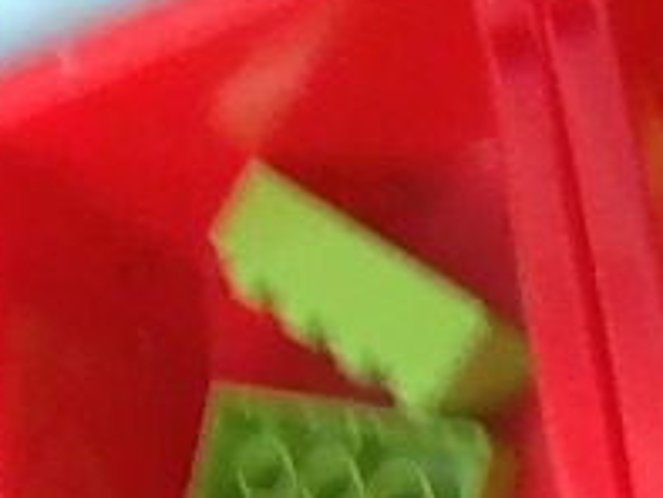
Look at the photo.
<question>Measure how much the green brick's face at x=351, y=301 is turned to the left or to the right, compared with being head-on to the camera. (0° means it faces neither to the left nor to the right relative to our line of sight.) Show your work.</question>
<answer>Normal (right, down, forward): (-0.46, -0.27, -0.84)
Result: 28° left</answer>
